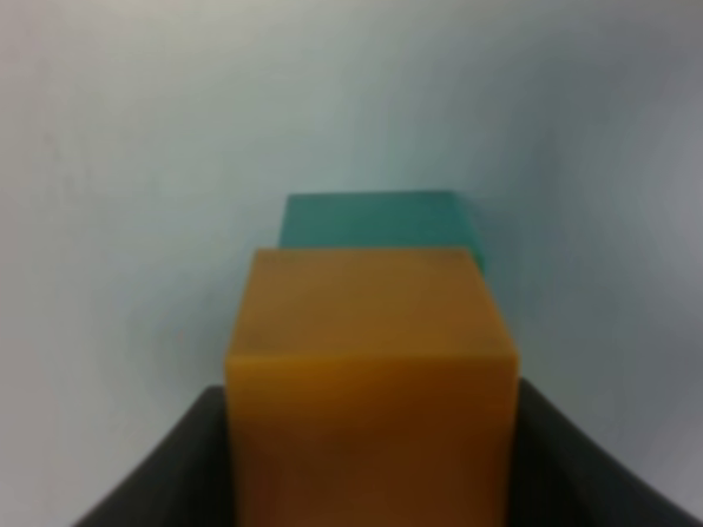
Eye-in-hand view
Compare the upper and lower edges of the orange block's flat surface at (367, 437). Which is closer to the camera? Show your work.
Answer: Normal (right, down, forward): [0.06, 0.35, -0.93]
Result: upper
